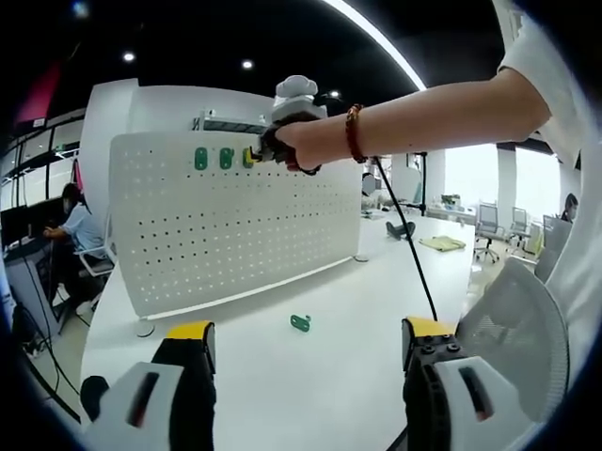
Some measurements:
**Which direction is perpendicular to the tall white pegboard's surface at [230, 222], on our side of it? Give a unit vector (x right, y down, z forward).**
x=0.63, y=0.17, z=-0.76

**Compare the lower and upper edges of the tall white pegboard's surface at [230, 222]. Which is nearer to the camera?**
the upper edge

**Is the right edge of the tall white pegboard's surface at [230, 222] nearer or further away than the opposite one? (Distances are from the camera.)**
further away

